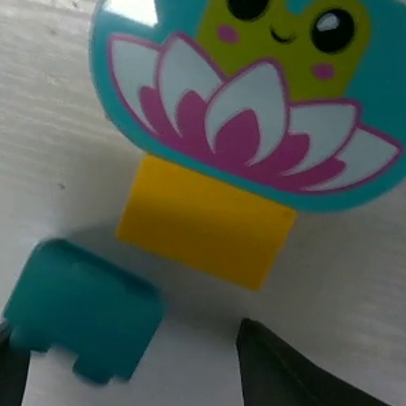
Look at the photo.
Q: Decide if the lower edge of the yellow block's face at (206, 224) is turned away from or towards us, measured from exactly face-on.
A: Away.
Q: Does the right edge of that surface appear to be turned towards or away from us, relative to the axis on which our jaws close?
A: Towards.
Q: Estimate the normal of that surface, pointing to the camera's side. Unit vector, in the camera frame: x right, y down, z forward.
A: x=-0.08, y=0.37, z=-0.93
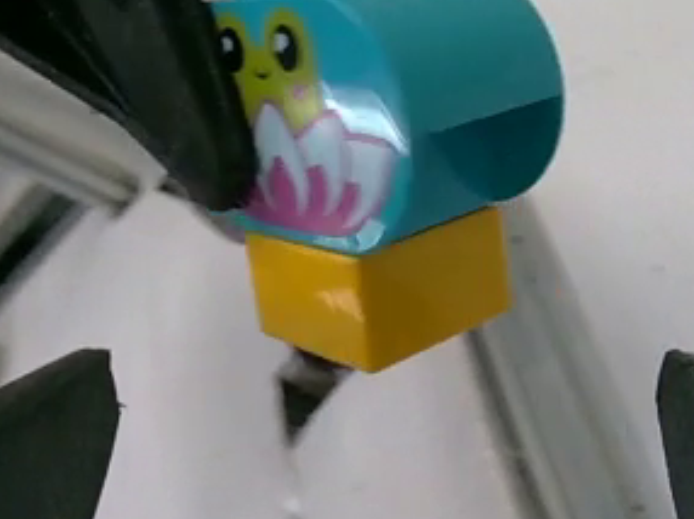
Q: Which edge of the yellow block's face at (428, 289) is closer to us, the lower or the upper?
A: Upper.
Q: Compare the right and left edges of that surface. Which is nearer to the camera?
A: Left.
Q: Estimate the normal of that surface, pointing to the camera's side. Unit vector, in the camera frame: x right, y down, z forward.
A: x=0.45, y=0.33, z=-0.83
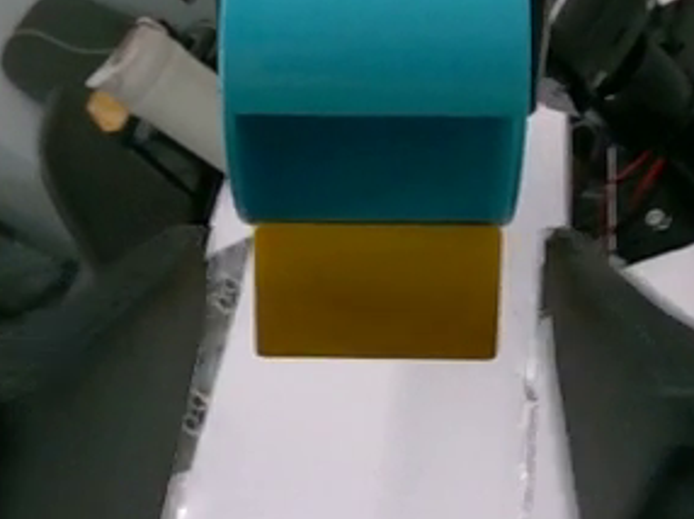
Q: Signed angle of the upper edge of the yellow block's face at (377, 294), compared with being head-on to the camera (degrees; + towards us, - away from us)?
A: 37
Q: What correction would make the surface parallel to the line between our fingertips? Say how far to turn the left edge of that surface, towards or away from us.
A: Turn it towards us by 2 degrees.
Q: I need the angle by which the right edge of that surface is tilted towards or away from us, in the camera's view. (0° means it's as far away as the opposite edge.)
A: Towards by 6 degrees.
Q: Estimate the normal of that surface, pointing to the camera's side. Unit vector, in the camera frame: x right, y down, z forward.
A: x=-0.10, y=0.58, z=-0.81
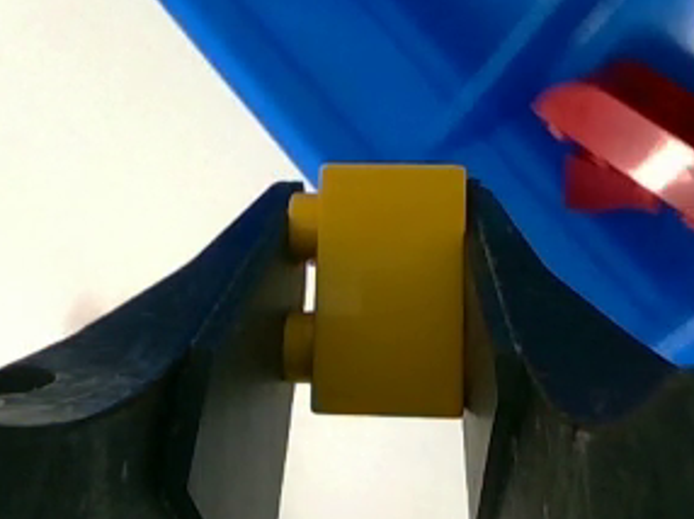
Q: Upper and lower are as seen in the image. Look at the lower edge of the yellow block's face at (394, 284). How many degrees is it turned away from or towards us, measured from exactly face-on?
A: 0 degrees.
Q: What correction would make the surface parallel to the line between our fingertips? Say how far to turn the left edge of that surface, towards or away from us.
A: Turn it towards us by 3 degrees.
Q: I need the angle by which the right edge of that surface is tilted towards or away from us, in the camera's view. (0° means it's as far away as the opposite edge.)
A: Towards by 4 degrees.
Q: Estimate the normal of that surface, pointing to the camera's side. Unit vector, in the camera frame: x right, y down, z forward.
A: x=-0.13, y=-0.03, z=-0.99
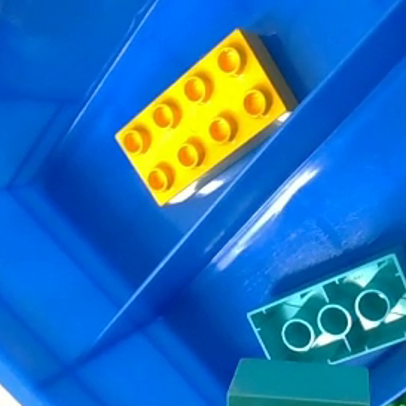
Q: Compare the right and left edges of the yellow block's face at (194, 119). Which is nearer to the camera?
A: Right.
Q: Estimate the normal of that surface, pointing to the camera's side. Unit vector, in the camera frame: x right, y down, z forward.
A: x=-0.40, y=0.11, z=-0.91
